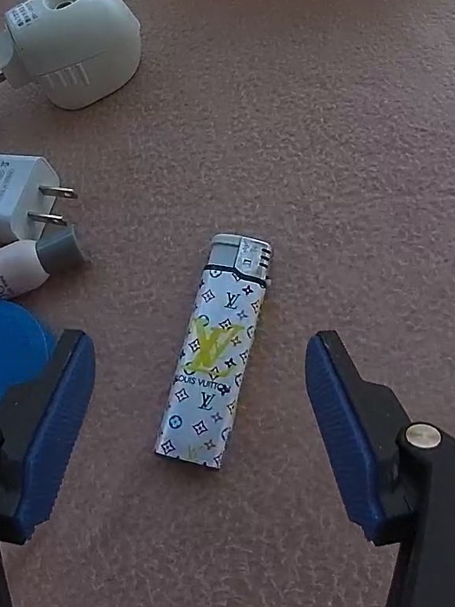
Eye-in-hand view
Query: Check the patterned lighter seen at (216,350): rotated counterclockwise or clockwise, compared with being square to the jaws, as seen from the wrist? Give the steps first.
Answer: Ends: upper (245,235); lower (185,463)
Axis, lower to upper (right, down, forward): x=0.24, y=-0.93, z=0.30
Fingers: x=-0.06, y=-0.42, z=0.90
Result: clockwise
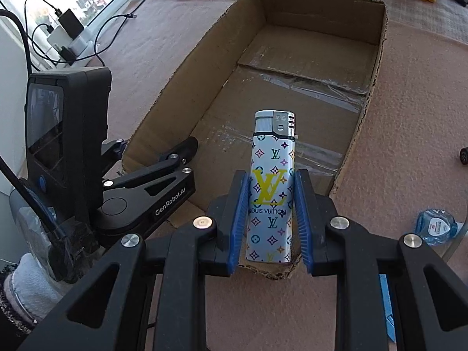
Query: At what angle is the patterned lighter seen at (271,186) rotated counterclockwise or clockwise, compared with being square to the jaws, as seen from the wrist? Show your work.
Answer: Ends: upper (275,110); lower (267,262)
Axis, lower to upper (right, down, forward): x=0.09, y=-0.99, z=0.11
Fingers: x=0.14, y=-0.49, z=0.86
Result: clockwise by 4 deg
